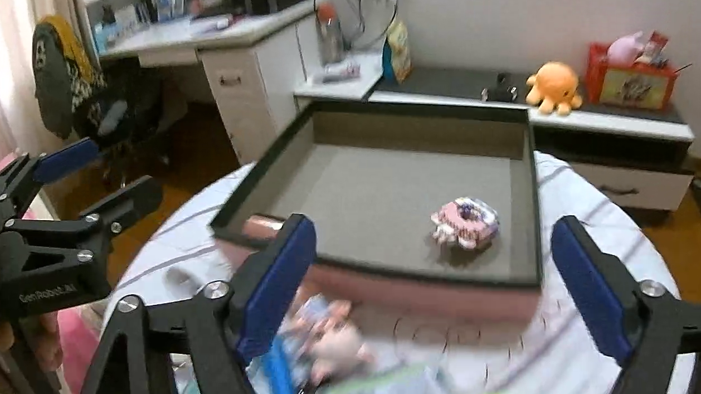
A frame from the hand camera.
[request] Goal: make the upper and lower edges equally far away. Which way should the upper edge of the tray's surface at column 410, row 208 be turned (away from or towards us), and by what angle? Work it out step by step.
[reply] Normal (right, down, forward): [-0.19, -0.72, -0.67]
Result: turn it 44° towards us
